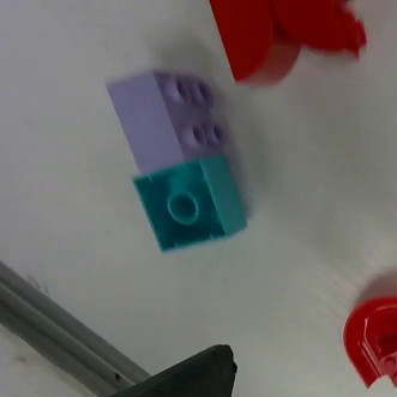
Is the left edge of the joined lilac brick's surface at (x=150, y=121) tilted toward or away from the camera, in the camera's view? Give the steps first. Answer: Normal (right, down, forward): x=-0.43, y=0.18, z=-0.89
Result: away
